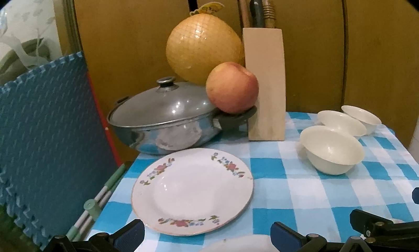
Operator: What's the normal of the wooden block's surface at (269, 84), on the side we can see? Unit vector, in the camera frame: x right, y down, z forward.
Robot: (-0.14, 0.22, -0.97)
